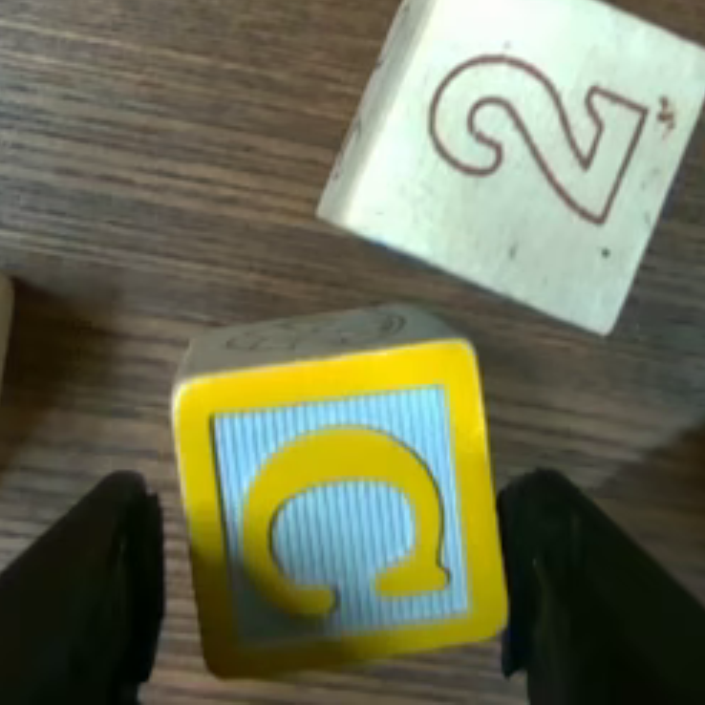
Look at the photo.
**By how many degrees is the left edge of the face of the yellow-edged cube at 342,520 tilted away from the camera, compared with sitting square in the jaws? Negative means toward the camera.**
-2

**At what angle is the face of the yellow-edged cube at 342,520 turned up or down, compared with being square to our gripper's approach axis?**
27 degrees up

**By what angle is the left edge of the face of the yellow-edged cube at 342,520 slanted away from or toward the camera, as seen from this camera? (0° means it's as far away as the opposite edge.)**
3 degrees toward

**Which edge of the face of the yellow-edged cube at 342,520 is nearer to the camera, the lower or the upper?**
upper

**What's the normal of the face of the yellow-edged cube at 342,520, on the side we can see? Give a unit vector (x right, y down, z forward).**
(0.05, 0.15, -0.99)

